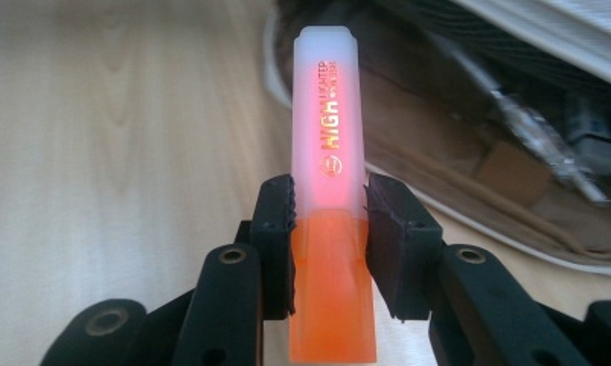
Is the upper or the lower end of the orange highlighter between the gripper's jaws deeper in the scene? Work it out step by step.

Ends: lower 330,363; upper 328,25
Axis, upper to lower (right, down, forward): [-0.03, 0.91, -0.41]
Result: The upper end

